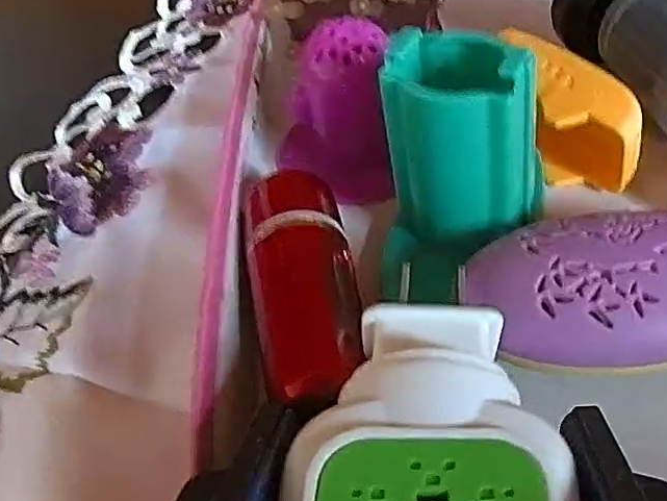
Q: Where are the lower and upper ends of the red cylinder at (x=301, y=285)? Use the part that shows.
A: (x=323, y=399) and (x=283, y=170)
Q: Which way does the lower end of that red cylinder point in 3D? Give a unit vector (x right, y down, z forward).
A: (0.17, 0.76, -0.63)
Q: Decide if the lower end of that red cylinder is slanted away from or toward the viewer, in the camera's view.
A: toward the viewer
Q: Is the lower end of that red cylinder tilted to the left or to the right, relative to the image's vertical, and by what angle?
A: 10 degrees to the right
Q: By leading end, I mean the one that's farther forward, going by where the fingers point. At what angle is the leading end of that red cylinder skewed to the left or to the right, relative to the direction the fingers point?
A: 18 degrees to the left
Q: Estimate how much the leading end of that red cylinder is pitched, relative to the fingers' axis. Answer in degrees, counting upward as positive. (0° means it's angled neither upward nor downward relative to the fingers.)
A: 36
